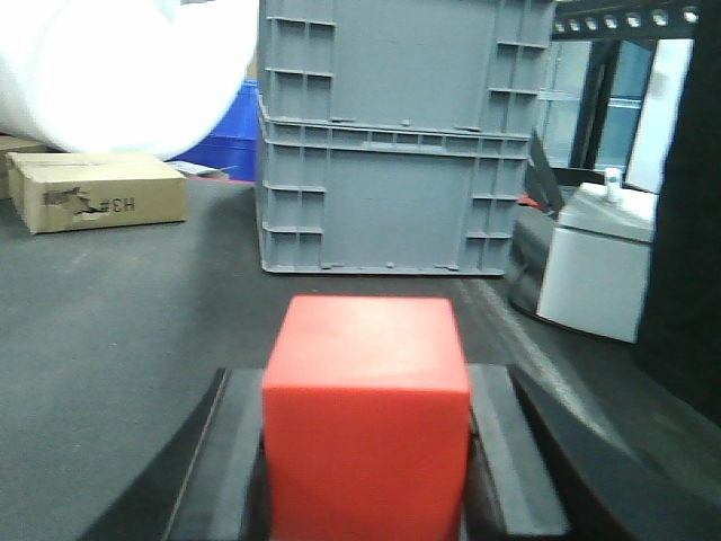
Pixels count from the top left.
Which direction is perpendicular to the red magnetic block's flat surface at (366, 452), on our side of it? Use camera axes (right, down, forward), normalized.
[0.03, 0.37, -0.93]

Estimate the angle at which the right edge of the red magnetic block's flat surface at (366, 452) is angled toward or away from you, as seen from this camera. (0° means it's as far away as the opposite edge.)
3° away from me

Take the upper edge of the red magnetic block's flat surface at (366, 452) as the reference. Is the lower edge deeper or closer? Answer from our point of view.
deeper

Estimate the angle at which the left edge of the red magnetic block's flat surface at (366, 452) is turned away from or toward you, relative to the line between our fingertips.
1° toward me

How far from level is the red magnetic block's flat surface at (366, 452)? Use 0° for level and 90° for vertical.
90°

